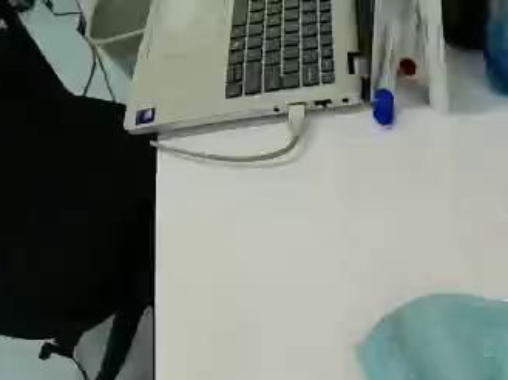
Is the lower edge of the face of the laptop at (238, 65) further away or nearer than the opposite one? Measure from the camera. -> nearer
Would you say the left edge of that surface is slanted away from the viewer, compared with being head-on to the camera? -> yes
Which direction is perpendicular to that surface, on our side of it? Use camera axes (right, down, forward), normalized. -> (-0.43, -0.63, -0.65)
